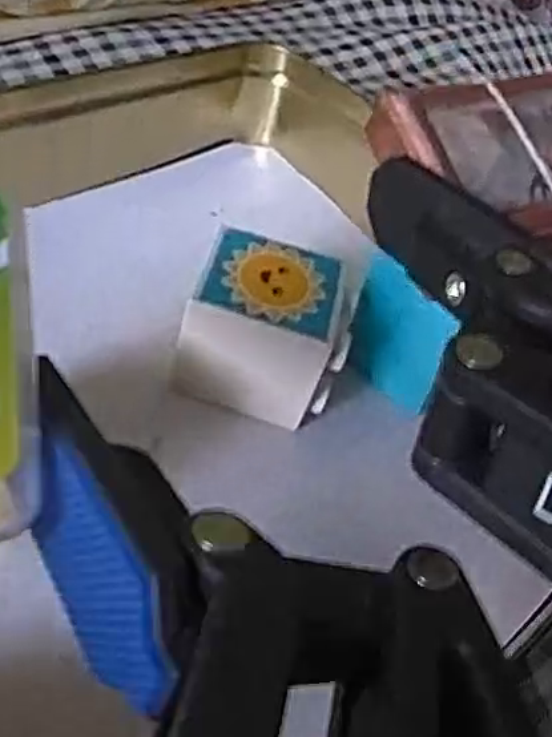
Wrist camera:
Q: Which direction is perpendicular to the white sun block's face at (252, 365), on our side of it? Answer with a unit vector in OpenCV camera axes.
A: [-0.18, 0.68, -0.71]
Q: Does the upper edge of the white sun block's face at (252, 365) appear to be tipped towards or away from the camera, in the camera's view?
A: towards
